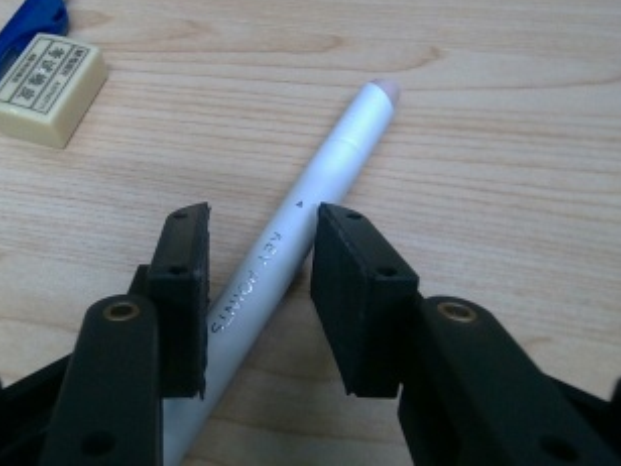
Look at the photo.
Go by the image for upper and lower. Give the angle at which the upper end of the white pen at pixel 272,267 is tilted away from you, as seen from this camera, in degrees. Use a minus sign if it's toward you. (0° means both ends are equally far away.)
25
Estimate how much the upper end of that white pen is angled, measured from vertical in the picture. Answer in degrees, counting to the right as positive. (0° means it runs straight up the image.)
31
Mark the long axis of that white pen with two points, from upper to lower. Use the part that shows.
384,78 and 157,460
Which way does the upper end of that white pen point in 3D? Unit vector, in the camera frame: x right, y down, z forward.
(0.44, -0.78, 0.44)
